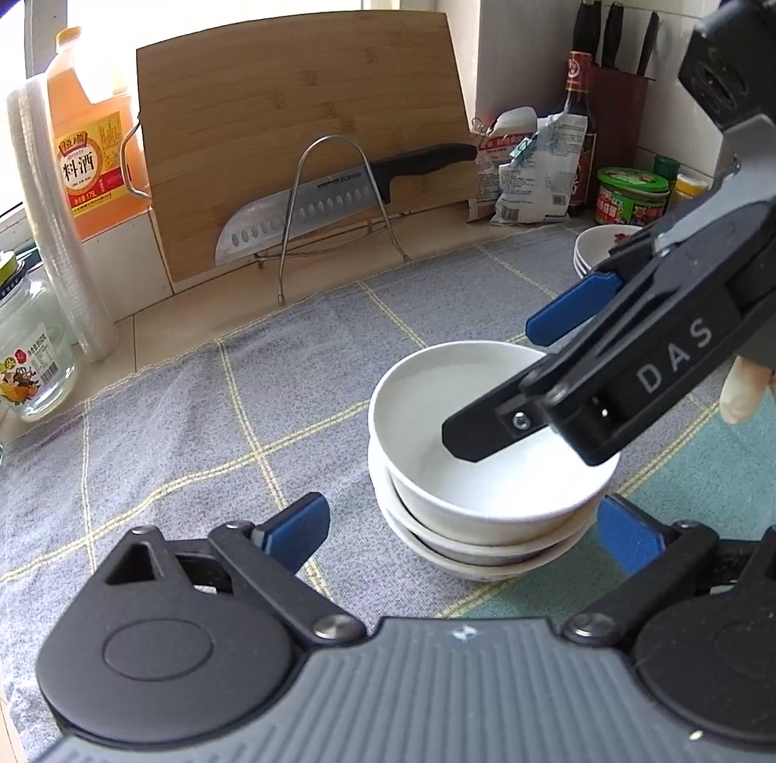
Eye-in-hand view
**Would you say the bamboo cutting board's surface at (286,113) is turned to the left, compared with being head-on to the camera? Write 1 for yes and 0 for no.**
0

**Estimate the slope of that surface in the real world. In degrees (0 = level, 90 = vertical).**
67°

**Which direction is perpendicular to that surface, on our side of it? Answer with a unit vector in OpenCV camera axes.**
x=0.41, y=0.24, z=-0.88

